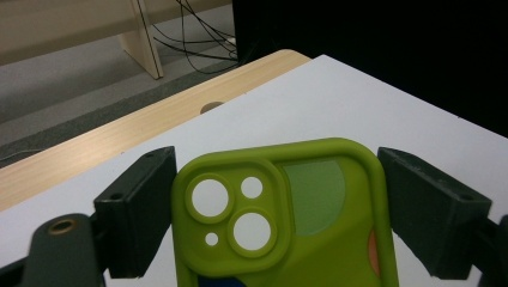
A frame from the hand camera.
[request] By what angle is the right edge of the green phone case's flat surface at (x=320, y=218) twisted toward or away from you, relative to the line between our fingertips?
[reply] 2° toward me
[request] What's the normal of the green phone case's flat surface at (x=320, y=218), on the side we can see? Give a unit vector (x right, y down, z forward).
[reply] x=-0.03, y=-0.04, z=-1.00
